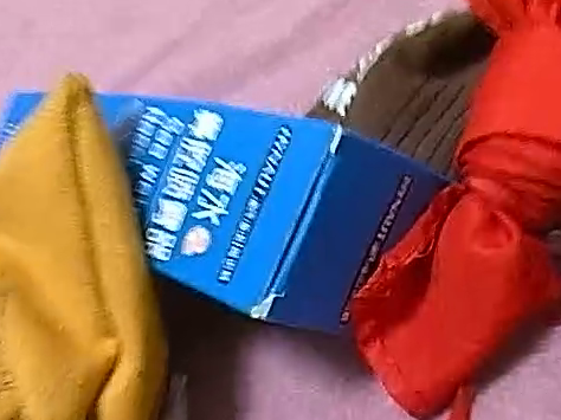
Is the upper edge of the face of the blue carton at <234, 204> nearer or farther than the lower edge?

Farther.

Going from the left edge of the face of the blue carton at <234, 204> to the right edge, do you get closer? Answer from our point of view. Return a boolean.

True

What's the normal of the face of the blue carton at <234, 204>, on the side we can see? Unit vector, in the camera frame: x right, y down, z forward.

[-0.62, -0.19, -0.77]

